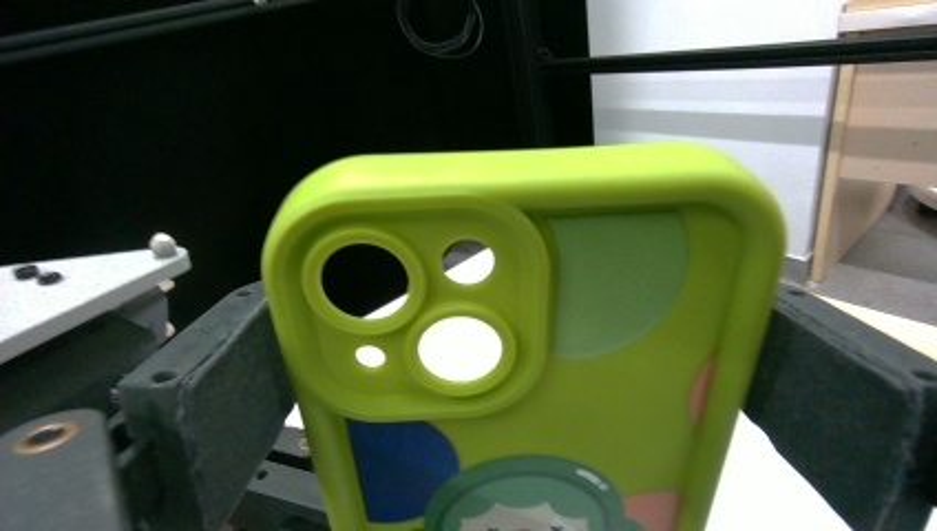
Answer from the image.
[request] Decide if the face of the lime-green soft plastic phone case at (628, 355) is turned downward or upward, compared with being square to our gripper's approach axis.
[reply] down
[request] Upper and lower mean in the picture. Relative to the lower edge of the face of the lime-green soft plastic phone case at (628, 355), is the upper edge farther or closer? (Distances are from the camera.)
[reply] closer
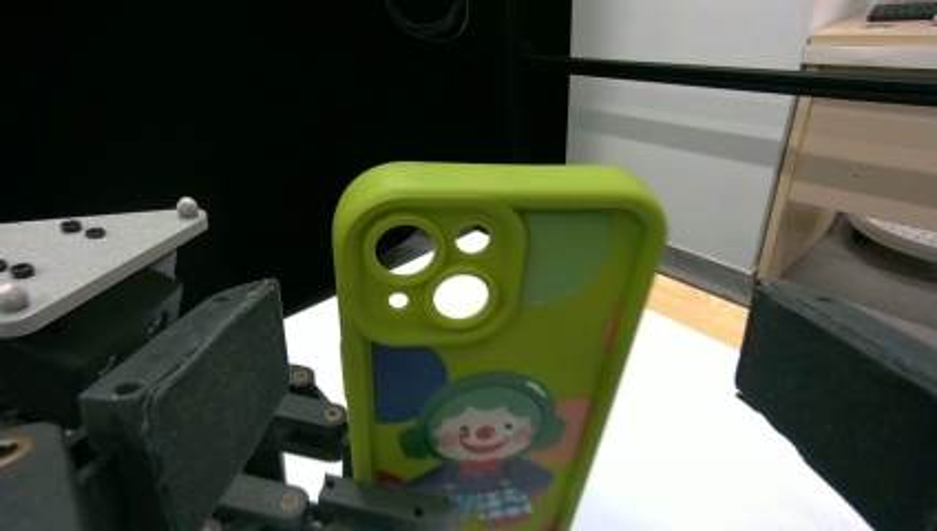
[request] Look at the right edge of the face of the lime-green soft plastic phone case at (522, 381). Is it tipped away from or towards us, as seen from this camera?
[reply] away
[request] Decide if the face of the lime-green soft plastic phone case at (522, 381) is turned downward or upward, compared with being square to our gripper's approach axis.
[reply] down
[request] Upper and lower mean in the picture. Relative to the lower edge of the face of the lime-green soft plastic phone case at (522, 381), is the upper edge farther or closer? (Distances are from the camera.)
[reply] closer
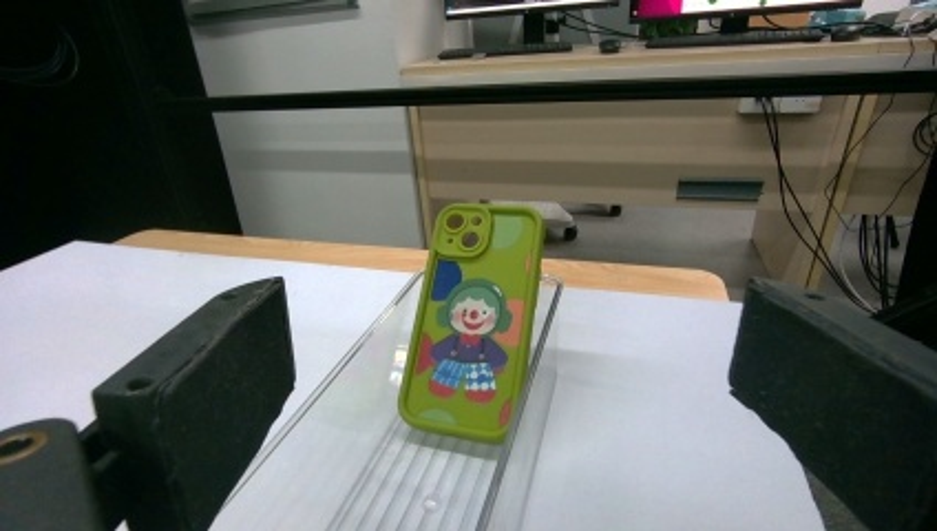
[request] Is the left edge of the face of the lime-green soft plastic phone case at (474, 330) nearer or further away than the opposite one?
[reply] further away
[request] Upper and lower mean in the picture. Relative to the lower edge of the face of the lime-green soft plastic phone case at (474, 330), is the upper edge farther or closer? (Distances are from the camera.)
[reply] farther
